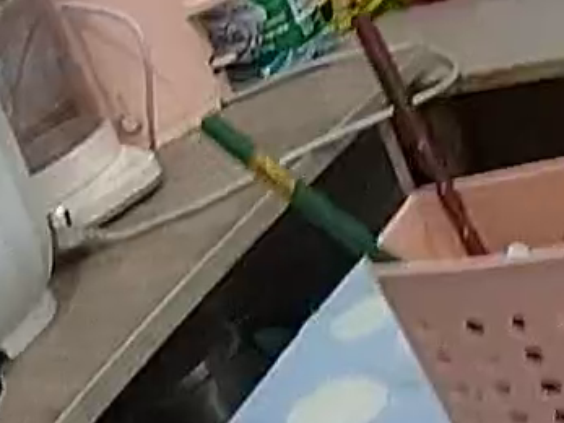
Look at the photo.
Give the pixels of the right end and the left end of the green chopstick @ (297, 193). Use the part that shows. (392, 267) and (202, 118)
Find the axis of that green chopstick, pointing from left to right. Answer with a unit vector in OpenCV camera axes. x=0.77, y=0.58, z=0.27
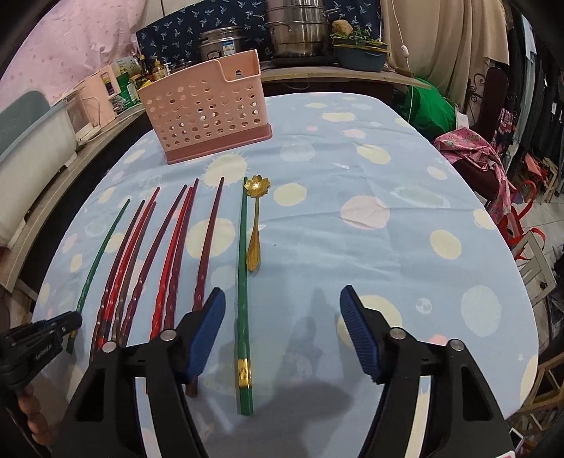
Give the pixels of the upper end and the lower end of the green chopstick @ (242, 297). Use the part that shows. (245, 177) and (247, 415)
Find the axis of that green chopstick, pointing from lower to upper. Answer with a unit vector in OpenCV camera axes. x=-0.09, y=-0.73, z=0.67
